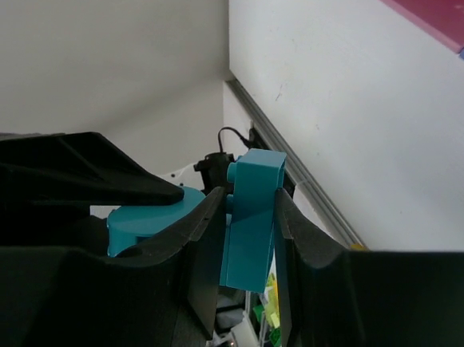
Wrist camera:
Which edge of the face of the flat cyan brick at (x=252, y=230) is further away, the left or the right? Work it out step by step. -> Normal (right, down, forward): [-0.24, 0.28, -0.93]
Result: The left edge
